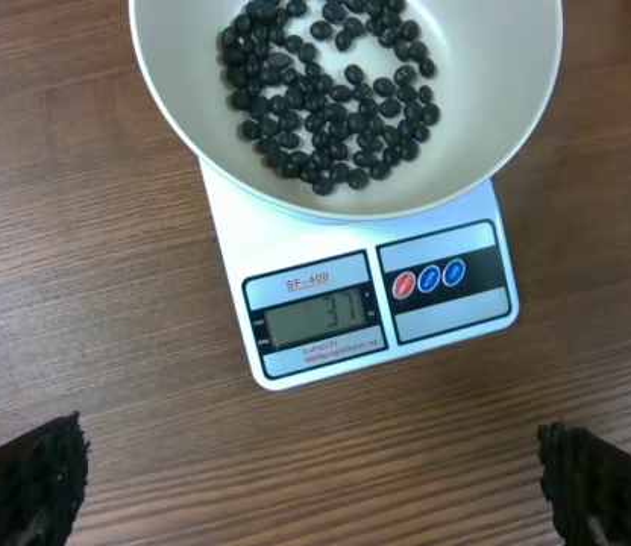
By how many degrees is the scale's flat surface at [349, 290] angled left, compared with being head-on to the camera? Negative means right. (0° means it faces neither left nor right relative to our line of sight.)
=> -9
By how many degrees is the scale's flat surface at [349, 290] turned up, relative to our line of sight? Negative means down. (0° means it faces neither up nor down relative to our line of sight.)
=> -4
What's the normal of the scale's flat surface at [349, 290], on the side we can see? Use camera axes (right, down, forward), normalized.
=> [0.09, 0.03, -1.00]
